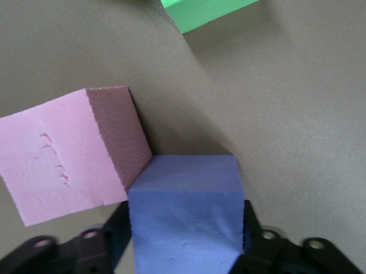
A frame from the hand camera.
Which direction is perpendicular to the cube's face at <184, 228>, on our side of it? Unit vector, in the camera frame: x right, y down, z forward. (-0.11, 0.23, -0.97)
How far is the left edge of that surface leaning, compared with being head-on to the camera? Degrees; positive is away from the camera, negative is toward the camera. 7
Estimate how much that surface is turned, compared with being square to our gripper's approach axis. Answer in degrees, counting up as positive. -6
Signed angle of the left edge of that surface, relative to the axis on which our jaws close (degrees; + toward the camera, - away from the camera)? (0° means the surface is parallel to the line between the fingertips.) -2
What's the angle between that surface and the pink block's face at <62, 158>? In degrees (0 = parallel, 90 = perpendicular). 0 deg
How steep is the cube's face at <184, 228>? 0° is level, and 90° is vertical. 1 deg
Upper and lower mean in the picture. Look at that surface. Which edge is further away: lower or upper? the lower edge
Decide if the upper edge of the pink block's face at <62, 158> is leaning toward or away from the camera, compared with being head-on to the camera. toward the camera
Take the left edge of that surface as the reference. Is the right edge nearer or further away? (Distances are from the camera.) nearer
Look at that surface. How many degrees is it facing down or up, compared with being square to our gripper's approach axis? down by 6 deg
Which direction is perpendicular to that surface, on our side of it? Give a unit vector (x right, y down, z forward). (-0.12, 0.23, -0.97)
